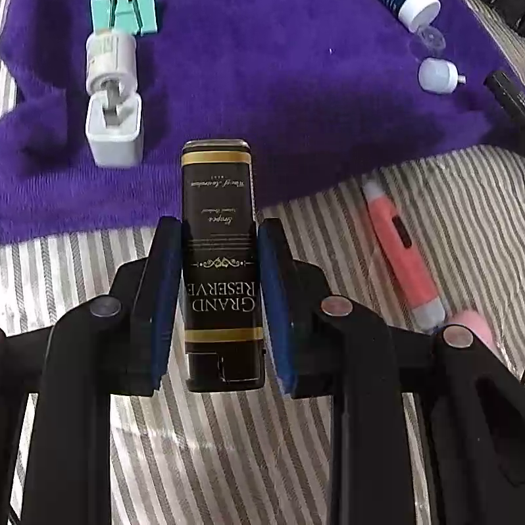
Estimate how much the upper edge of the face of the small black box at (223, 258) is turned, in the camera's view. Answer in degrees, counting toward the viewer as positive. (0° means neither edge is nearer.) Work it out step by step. Normal (right, down, forward): x=0.12, y=-0.06, z=-0.99
Result: -4
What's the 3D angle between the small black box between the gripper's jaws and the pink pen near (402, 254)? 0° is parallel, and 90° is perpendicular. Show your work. Ends: lower (227, 392); upper (216, 139)
Axis, upper to lower (right, down, forward): x=0.06, y=1.00, z=-0.05
Other ends: upper (365, 179); lower (434, 329)
Other axis, lower to upper: x=-0.36, y=-0.92, z=0.15
Result: 19 degrees.
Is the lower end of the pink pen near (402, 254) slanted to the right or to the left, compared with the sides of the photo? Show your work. Ends: lower (434, 329); upper (365, 179)
Result: To the right.
